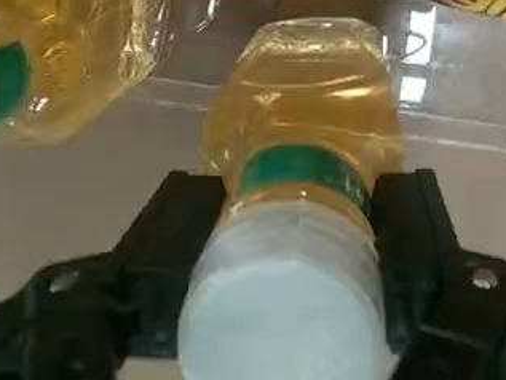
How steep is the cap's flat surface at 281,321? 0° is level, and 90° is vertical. 7°
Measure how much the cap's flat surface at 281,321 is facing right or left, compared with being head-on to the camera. left by 4°
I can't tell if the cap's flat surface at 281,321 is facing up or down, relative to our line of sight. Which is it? down
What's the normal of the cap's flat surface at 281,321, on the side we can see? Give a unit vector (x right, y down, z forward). x=-0.10, y=0.37, z=-0.92
